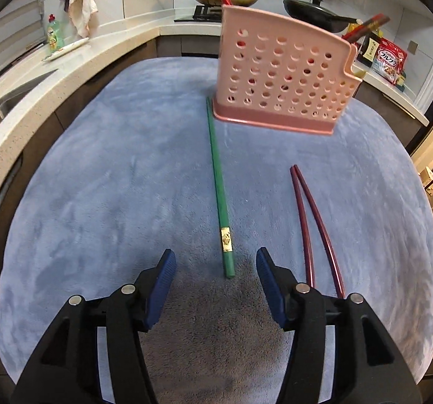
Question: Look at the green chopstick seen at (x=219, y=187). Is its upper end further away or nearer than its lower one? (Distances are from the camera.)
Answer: Further away.

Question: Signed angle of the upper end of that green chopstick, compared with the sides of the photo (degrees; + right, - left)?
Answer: -7

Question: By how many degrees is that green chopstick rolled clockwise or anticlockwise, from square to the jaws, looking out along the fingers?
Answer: 8 degrees anticlockwise.

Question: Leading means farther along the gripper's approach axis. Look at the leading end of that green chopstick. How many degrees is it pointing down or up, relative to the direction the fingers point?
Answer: 45 degrees up.

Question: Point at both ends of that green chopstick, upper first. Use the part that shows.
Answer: (x=207, y=97) and (x=231, y=278)

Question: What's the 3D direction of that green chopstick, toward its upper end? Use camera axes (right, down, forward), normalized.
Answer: (-0.10, -0.87, 0.48)

